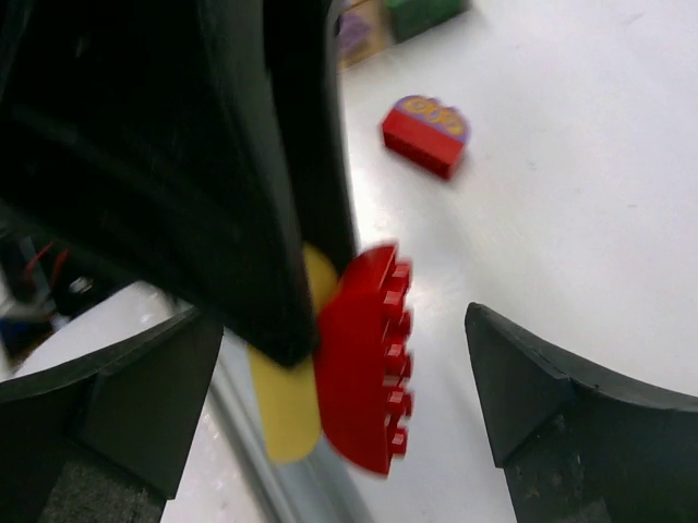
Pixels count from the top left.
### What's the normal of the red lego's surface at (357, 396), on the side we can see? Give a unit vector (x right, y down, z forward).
[-0.31, 0.38, -0.87]

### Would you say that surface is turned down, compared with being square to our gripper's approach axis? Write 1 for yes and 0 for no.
0

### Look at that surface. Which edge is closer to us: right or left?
right

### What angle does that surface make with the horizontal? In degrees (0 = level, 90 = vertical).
36°

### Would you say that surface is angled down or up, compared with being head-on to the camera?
down

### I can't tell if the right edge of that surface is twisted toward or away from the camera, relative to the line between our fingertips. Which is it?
toward

